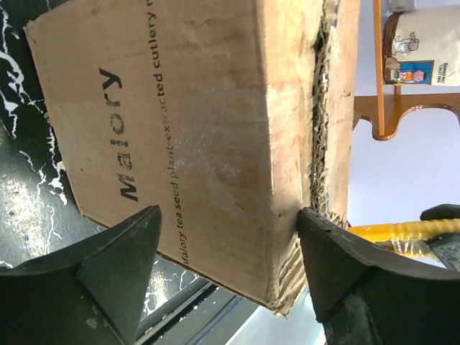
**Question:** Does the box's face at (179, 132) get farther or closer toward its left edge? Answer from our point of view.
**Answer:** farther

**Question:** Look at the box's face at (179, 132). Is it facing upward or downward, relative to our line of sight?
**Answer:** down

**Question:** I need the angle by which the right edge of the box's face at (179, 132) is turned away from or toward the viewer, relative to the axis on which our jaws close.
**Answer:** toward by 38°

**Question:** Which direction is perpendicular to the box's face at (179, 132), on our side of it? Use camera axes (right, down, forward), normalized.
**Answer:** (-0.63, 0.31, -0.72)

